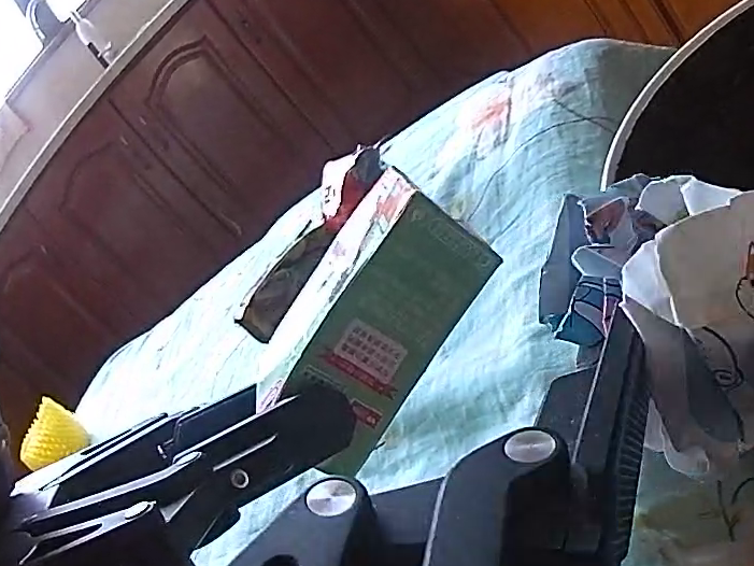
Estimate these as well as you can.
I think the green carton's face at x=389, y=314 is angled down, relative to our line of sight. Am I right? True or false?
true

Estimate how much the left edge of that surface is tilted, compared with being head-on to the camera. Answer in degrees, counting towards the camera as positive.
18

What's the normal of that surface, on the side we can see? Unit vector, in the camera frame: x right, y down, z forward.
x=0.27, y=0.32, z=-0.91

